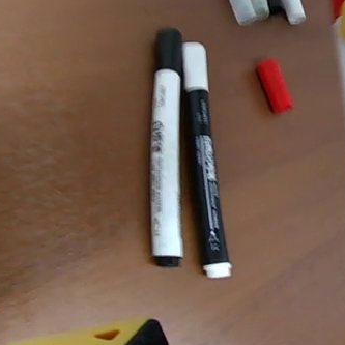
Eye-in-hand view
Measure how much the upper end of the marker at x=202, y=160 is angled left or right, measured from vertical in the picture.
5 degrees left

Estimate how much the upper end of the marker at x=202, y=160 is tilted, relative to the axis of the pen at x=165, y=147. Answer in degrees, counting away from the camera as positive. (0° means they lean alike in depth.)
-3

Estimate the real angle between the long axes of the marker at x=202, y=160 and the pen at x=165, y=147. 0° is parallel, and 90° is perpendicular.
5 degrees

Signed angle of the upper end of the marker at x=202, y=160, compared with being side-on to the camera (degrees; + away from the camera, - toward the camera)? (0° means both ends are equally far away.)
17

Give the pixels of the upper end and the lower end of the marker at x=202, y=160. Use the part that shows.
x=195, y=42 and x=217, y=277

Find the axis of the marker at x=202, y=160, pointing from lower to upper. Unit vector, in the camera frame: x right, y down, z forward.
[-0.07, -0.96, 0.26]

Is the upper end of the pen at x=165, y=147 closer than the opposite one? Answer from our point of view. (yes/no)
No

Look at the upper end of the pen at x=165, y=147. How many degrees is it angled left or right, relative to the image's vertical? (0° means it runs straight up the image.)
1 degree right

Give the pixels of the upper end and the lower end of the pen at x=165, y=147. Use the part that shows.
x=172, y=28 and x=168, y=266

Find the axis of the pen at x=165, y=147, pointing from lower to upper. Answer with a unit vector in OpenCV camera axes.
[0.01, -0.95, 0.30]

